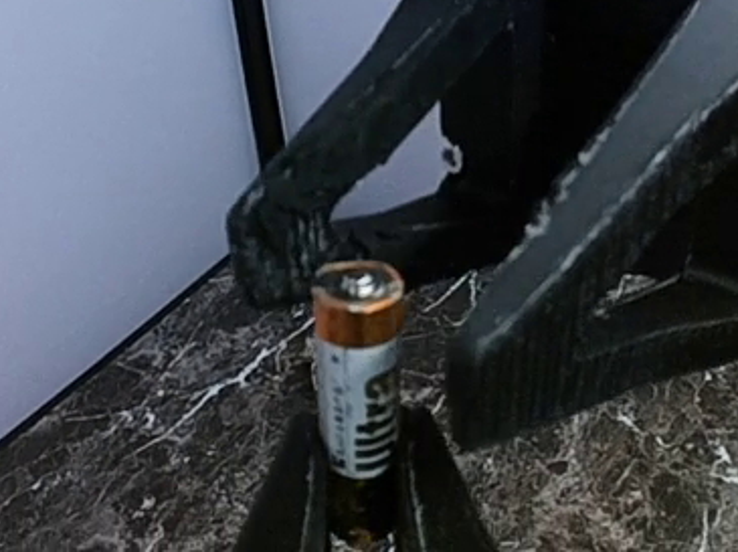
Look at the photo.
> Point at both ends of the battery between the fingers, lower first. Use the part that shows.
[360, 546] and [358, 261]
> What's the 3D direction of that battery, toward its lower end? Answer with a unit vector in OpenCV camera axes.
x=0.00, y=0.86, z=0.52
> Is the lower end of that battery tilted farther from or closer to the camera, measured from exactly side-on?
farther
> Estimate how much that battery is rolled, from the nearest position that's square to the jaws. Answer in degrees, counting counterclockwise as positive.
-1
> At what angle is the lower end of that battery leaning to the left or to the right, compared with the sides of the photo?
0°
